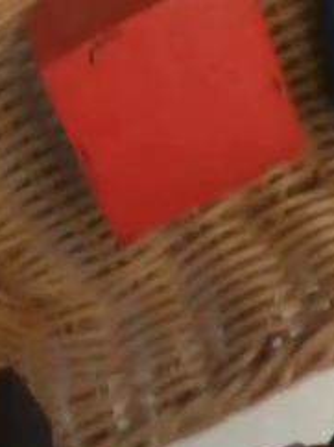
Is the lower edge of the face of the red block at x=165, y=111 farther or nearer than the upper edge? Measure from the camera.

Farther.

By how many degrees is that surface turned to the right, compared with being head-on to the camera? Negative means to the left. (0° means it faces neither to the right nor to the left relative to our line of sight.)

6

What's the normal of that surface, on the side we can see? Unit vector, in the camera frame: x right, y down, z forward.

x=0.10, y=0.49, z=-0.87

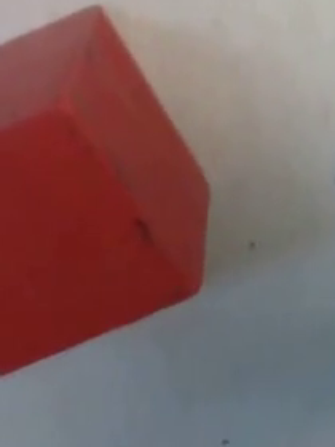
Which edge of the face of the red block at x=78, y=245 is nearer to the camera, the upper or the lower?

Upper.

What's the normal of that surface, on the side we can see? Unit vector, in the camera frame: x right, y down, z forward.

x=-0.07, y=0.52, z=-0.85

